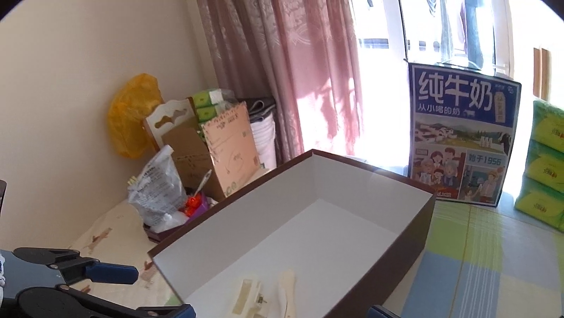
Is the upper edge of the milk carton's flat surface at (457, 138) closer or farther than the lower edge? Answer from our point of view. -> Closer
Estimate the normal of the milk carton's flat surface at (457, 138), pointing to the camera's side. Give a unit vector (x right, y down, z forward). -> x=-0.31, y=0.45, z=-0.84
